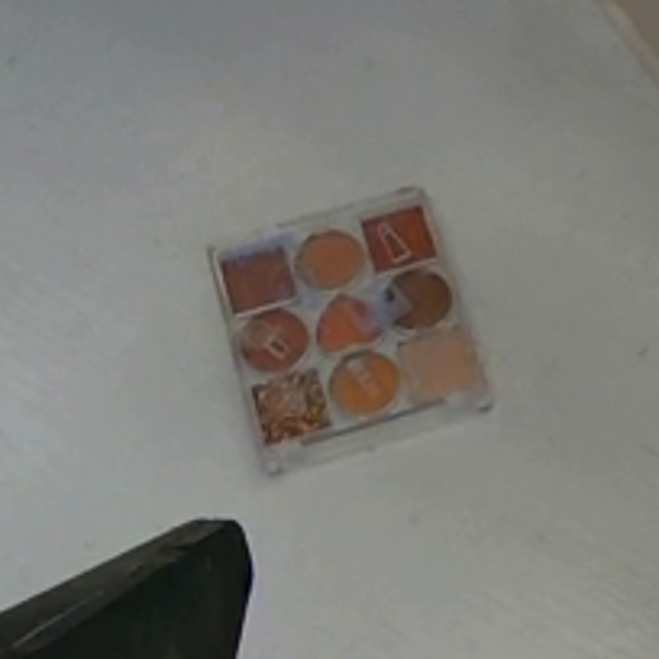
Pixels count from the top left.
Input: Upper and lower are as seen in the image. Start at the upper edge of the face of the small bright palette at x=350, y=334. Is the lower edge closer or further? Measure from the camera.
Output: Closer
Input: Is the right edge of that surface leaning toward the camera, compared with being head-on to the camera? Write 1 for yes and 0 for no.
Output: 1
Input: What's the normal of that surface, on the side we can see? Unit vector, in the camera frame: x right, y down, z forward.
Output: [-0.22, -0.40, -0.89]
